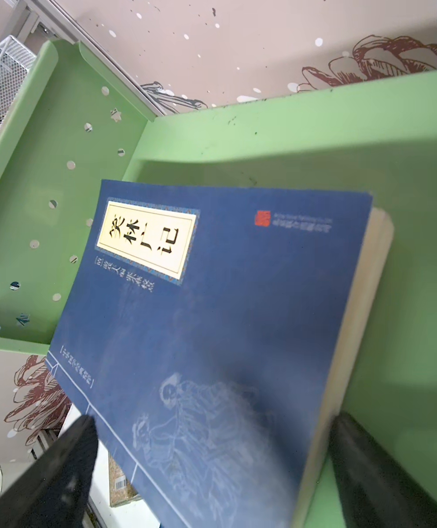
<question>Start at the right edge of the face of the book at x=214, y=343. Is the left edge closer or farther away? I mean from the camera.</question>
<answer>farther away</answer>
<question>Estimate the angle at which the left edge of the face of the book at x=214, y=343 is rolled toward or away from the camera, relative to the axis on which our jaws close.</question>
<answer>away by 41 degrees</answer>
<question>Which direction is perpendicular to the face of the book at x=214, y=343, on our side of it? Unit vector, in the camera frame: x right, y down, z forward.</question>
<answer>[-0.64, -0.22, -0.73]</answer>
